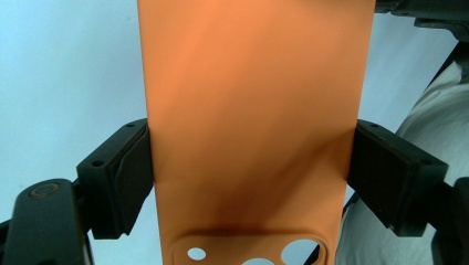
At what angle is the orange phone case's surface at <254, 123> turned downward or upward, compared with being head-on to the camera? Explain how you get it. Normal (right, down, forward): [0.01, 0.26, -0.96]
Result: 13° downward.
